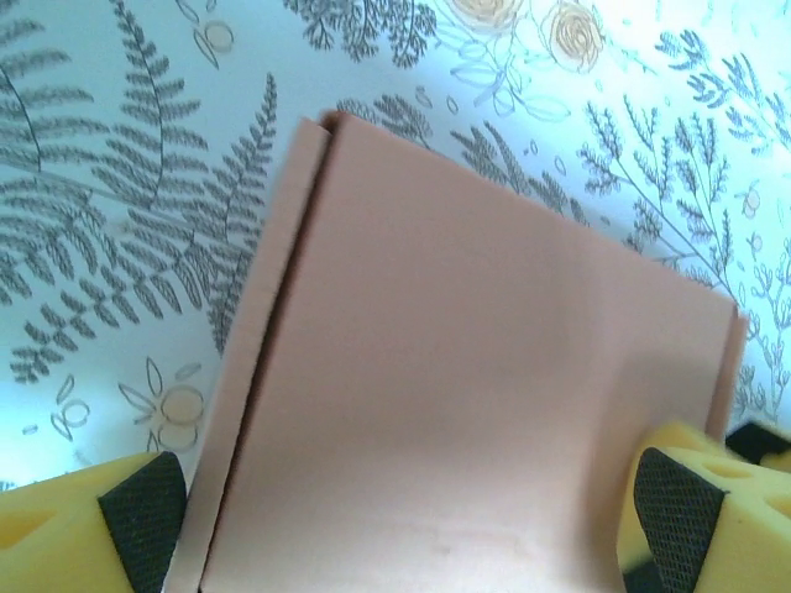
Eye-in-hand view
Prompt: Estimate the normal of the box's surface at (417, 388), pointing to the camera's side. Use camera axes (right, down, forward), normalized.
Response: x=0.37, y=0.04, z=-0.93

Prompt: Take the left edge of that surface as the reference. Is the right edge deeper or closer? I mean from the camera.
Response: Deeper

